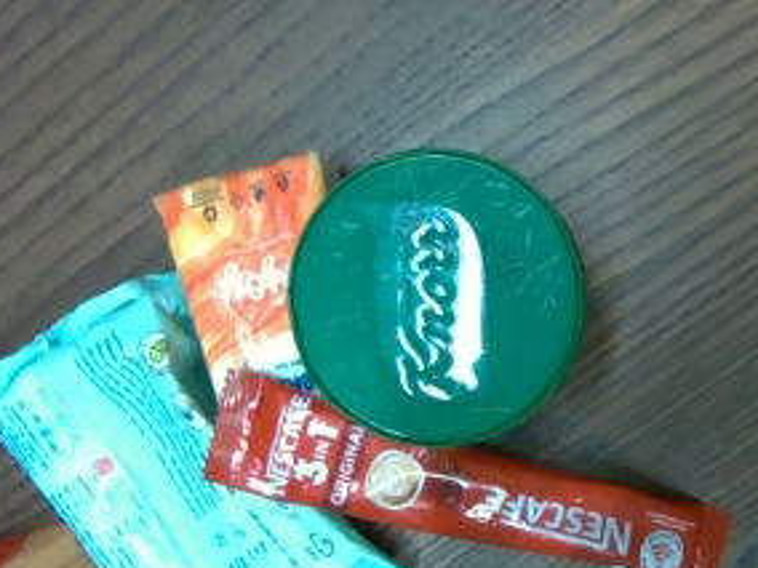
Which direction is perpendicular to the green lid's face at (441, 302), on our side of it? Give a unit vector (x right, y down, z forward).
[-0.29, 0.02, -0.96]

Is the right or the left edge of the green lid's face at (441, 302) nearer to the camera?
the right edge

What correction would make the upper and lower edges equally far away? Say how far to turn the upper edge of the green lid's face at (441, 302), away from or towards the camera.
turn it 2 deg away from the camera

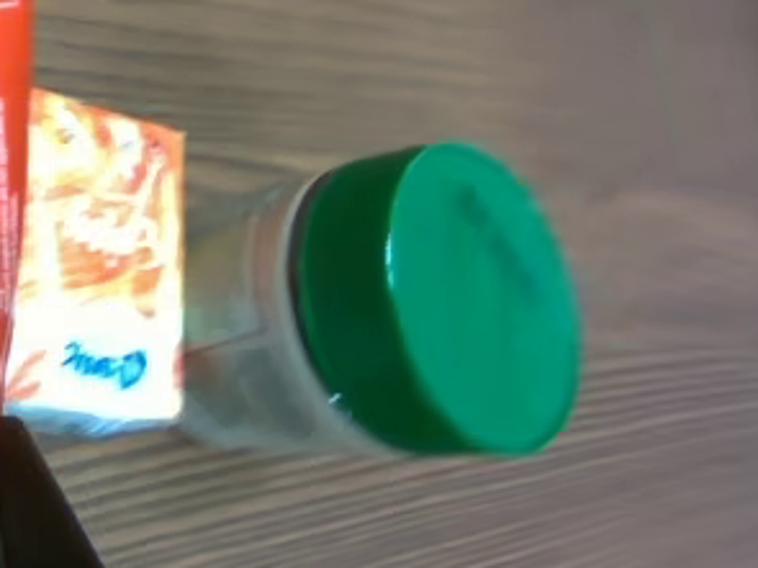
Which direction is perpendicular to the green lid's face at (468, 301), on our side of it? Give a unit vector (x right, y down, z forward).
[0.75, -0.13, -0.64]

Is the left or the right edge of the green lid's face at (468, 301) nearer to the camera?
the left edge

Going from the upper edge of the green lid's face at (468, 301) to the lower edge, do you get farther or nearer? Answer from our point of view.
nearer

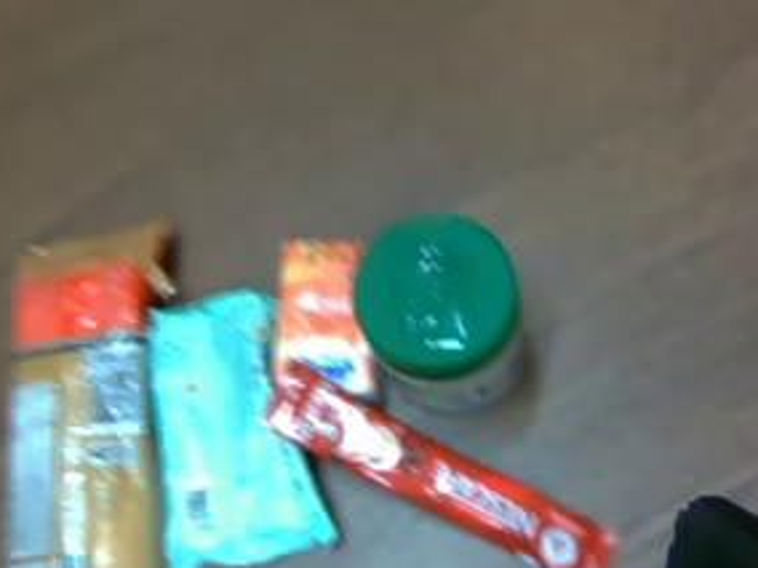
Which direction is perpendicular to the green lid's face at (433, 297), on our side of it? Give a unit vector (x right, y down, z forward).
[-0.19, -0.30, -0.93]

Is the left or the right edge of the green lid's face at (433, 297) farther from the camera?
the left edge

